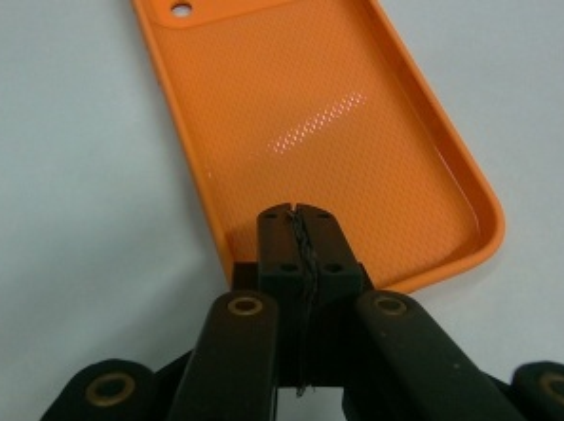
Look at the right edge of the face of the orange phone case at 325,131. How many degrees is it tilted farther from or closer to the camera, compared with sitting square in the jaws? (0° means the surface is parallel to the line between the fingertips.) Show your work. Normal (right, down, forward): (0.04, -0.39, -0.92)
Line between the fingertips: (1.00, 0.00, 0.07)
Result: Closer to the camera by 1 deg
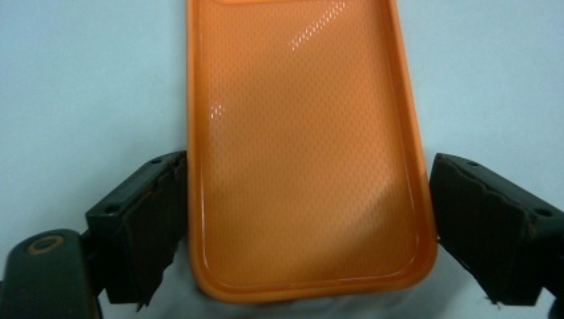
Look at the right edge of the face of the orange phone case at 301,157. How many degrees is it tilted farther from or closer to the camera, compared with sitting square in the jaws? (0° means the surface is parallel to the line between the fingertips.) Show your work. Normal (right, down, forward): (-0.02, -0.20, -0.98)
Line between the fingertips: (1.00, 0.00, 0.00)
Result: Closer to the camera by 1 deg
